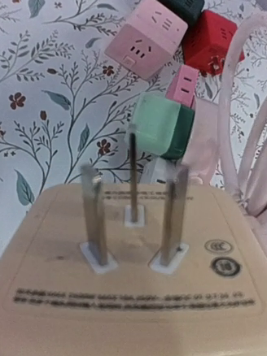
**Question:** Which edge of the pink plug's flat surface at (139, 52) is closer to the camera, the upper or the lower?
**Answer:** Upper.

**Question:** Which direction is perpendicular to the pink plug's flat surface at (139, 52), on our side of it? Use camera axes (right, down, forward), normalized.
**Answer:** x=-0.35, y=0.87, z=-0.36

